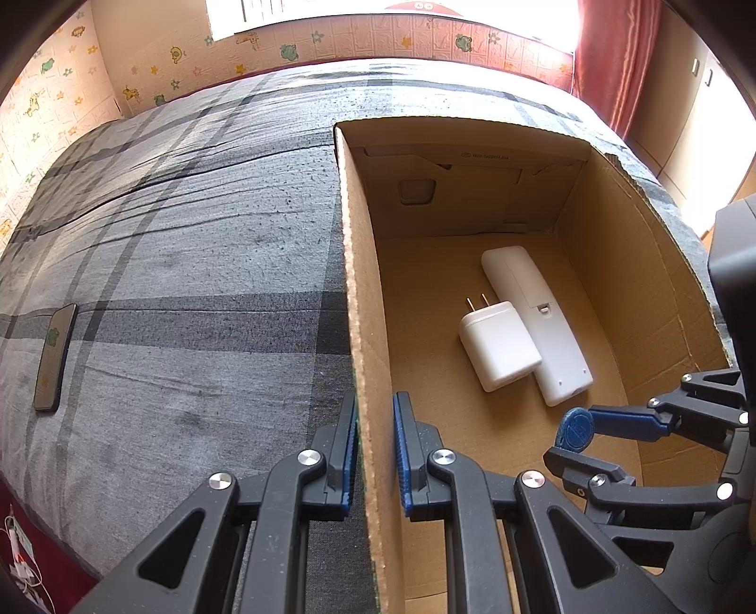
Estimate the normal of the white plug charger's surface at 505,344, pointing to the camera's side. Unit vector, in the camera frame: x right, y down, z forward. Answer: x=0.00, y=-0.52, z=-0.86
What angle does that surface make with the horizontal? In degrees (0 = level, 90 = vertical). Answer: 1 degree
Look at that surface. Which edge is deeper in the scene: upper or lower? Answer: Upper
